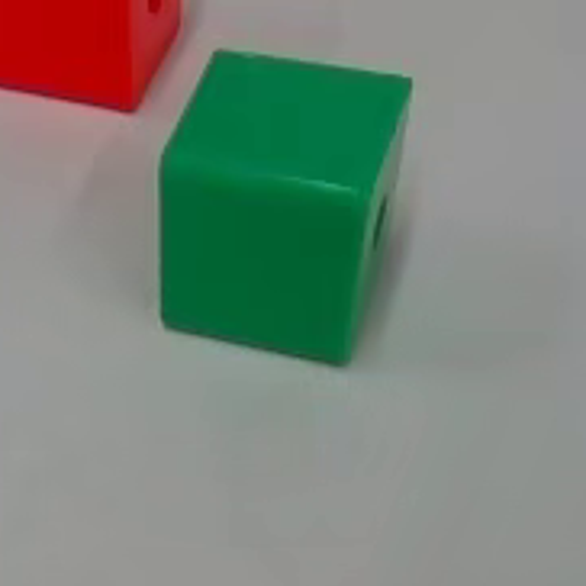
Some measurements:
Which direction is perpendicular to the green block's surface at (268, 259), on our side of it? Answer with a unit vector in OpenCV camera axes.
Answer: (-0.20, 0.58, -0.79)
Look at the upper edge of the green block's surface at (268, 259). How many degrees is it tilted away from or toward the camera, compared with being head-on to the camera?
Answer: 35 degrees toward the camera.
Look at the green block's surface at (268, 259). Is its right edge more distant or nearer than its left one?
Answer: Nearer.
